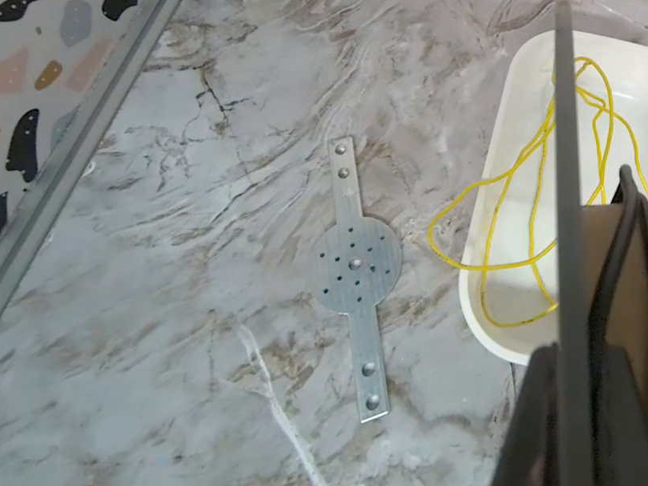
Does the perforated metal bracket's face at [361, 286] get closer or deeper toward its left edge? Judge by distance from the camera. Deeper
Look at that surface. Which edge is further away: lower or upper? Upper
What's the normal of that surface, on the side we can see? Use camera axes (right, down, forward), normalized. [-0.26, -0.25, -0.93]
